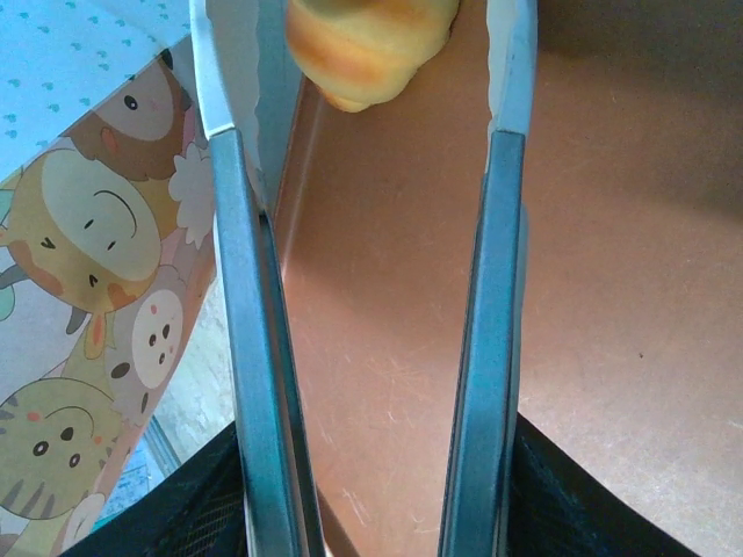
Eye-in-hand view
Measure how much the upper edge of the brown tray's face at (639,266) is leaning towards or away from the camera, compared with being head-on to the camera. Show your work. Normal (right, down, forward): (-0.76, 0.17, -0.62)
Result: Towards the camera by 9°
